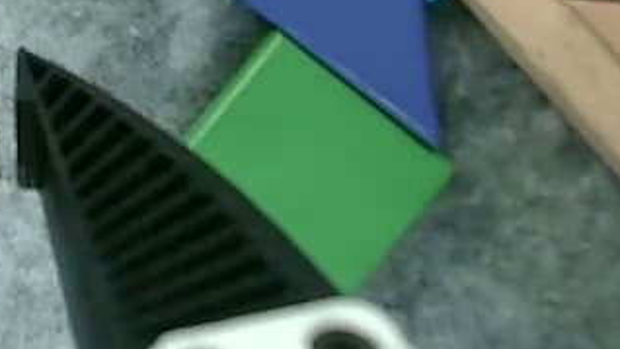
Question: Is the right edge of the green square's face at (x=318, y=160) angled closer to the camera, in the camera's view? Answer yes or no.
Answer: no

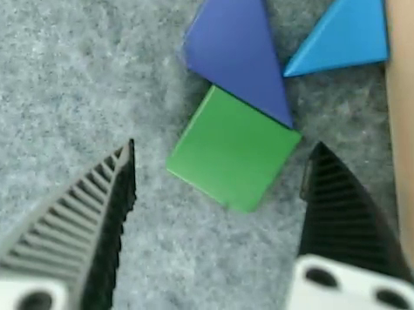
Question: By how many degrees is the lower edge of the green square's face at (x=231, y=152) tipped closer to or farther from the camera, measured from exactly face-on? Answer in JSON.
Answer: {"direction": "farther", "degrees": 16}

